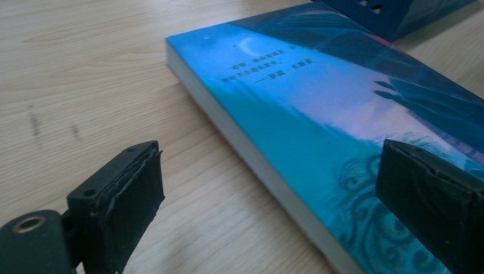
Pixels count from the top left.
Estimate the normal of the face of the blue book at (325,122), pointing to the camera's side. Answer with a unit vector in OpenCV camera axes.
x=0.11, y=-0.58, z=-0.81
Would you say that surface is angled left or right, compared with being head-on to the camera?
Right
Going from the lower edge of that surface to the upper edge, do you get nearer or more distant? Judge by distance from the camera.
More distant
